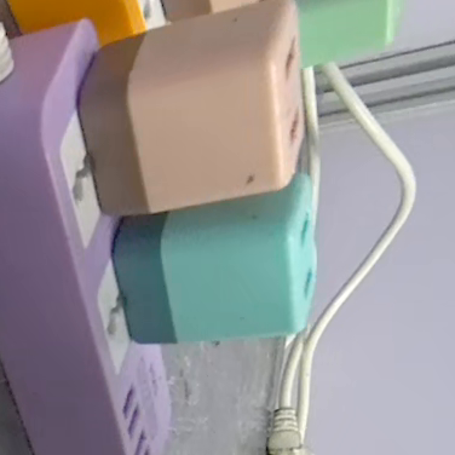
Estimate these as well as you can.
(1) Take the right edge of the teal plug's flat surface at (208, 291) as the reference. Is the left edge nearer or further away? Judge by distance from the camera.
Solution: Further away.
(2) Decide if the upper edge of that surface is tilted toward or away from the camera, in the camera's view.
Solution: Toward.
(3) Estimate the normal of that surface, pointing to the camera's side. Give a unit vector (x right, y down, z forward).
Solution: x=-0.15, y=0.59, z=-0.79
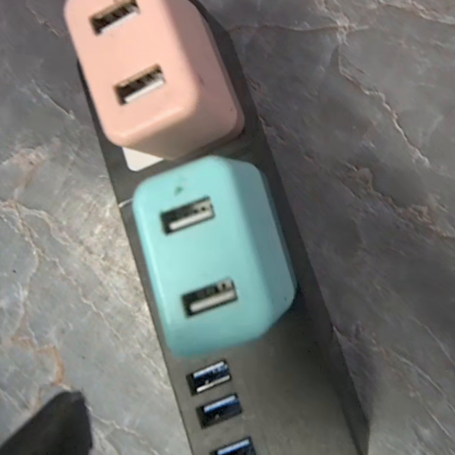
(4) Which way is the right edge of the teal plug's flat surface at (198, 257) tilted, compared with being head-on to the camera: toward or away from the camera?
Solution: Toward.
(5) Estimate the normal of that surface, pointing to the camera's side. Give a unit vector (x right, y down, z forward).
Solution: x=-0.23, y=0.05, z=-0.97
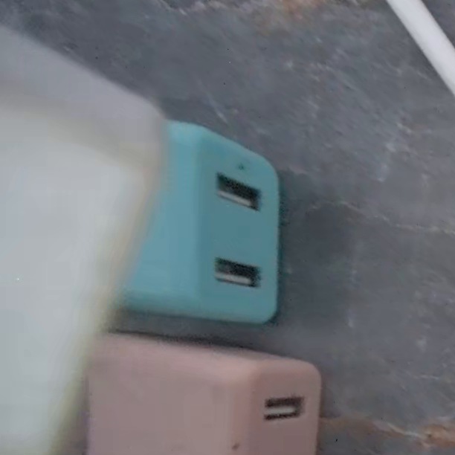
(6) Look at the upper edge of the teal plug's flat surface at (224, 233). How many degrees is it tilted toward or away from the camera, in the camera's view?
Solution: 1° toward.
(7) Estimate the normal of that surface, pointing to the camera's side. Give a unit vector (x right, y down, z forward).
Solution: x=0.75, y=0.01, z=-0.66
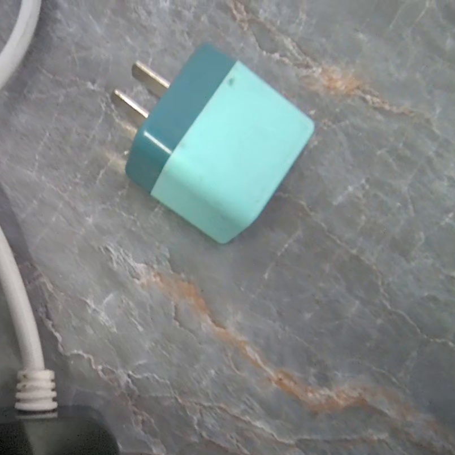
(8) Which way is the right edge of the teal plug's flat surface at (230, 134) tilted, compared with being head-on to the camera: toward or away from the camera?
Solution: Away.
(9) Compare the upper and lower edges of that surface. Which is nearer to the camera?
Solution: Lower.
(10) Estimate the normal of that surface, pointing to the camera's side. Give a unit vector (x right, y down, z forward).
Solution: x=0.41, y=-0.31, z=-0.86
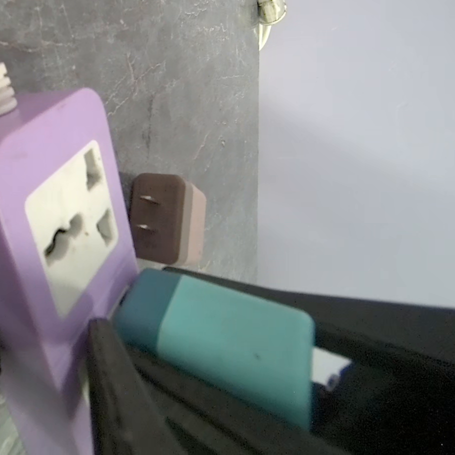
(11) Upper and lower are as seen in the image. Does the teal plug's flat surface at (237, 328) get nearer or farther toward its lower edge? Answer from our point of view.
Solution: Nearer.
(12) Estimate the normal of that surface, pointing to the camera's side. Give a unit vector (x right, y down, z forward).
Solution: x=0.07, y=-0.78, z=-0.62
